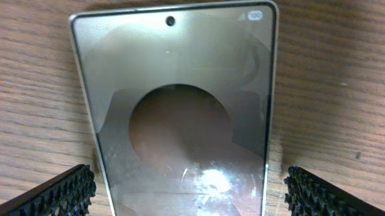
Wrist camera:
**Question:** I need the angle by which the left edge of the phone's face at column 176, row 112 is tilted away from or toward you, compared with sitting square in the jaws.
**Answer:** 0 degrees

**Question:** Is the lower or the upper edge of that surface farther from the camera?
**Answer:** Lower

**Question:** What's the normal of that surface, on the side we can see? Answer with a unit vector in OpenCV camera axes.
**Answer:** [-0.02, 0.33, -0.94]

